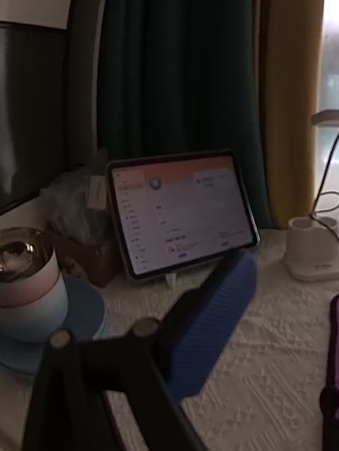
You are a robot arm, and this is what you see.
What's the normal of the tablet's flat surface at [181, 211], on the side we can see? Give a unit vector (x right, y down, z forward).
x=0.29, y=-0.13, z=-0.95
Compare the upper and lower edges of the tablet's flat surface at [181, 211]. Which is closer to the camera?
Lower
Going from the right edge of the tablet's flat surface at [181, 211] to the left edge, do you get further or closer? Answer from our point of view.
Closer
